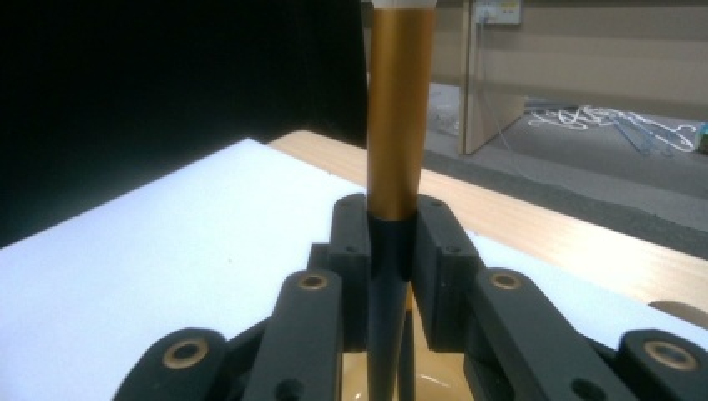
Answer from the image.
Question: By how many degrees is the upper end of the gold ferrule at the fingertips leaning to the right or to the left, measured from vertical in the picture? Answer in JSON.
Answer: {"direction": "right", "degrees": 3}

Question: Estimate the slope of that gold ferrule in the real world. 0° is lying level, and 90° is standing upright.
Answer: 78°

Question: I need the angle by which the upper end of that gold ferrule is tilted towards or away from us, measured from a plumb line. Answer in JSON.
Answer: {"direction": "away", "degrees": 11}

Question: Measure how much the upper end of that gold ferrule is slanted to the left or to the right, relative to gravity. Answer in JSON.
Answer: {"direction": "right", "degrees": 4}

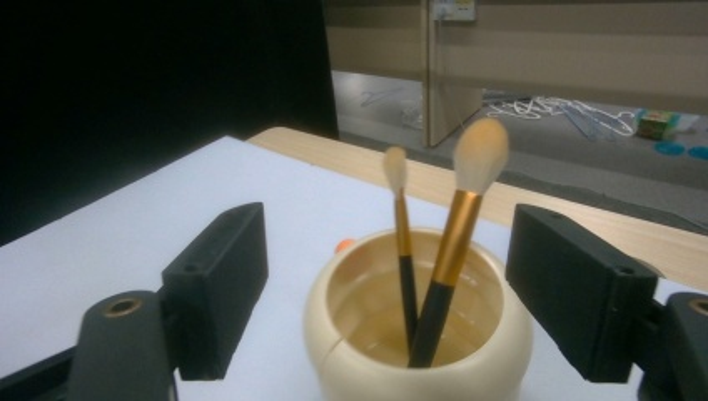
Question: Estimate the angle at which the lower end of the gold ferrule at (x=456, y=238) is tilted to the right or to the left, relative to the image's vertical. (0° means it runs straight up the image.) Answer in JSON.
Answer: {"direction": "left", "degrees": 17}

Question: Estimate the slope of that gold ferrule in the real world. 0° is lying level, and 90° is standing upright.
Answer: 55°

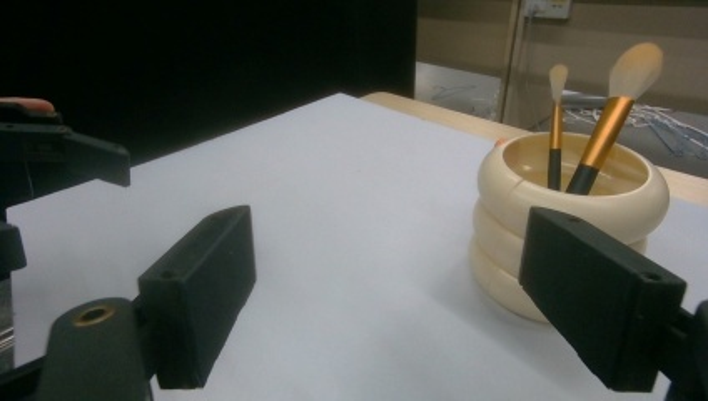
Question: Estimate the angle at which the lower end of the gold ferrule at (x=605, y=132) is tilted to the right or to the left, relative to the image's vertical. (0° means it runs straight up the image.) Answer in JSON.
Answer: {"direction": "left", "degrees": 26}

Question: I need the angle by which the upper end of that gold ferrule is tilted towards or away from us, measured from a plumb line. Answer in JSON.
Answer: {"direction": "away", "degrees": 33}

